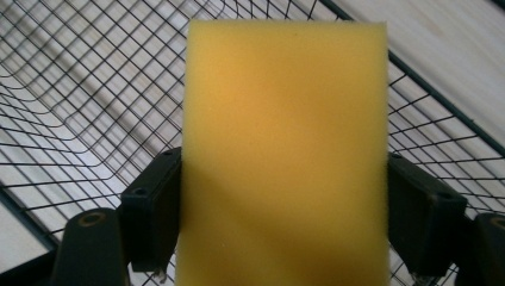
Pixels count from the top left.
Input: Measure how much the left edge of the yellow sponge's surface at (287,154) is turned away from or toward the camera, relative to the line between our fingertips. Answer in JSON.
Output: {"direction": "none", "degrees": 0}
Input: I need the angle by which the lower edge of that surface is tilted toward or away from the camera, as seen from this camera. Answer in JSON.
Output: {"direction": "none", "degrees": 0}
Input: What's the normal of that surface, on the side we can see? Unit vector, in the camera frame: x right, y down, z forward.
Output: x=0.01, y=-0.04, z=-1.00
